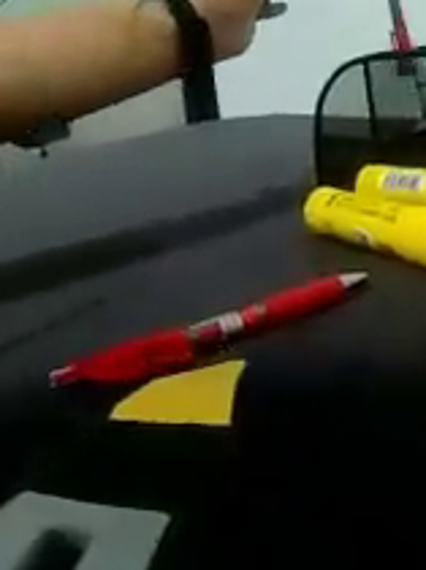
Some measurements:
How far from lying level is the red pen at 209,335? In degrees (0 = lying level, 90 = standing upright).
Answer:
0°
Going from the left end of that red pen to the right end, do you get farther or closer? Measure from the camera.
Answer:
farther
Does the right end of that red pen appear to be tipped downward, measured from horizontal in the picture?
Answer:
no
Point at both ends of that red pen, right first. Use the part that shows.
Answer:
364,275 and 51,385
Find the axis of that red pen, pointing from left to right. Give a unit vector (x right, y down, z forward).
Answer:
[0.91, -0.31, 0.27]
